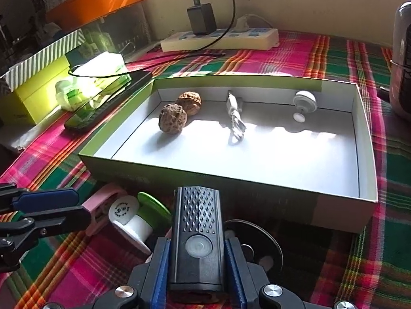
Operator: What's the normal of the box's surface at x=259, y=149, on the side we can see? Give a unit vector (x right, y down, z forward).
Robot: [-0.22, -0.72, -0.66]
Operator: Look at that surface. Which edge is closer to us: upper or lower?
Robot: the lower edge
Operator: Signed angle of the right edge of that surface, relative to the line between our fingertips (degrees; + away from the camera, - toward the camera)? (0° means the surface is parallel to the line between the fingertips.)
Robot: -15
